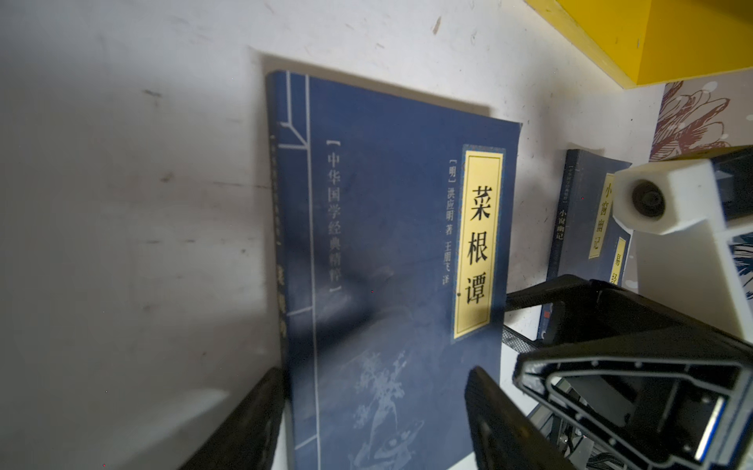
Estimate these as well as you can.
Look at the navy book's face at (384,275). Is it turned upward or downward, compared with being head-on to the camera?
downward
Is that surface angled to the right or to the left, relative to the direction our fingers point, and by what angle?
to the right by 35°
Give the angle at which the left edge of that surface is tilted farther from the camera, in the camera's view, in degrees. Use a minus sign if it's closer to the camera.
-39
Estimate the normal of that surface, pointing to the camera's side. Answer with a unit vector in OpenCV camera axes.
(0.58, 0.18, -0.80)
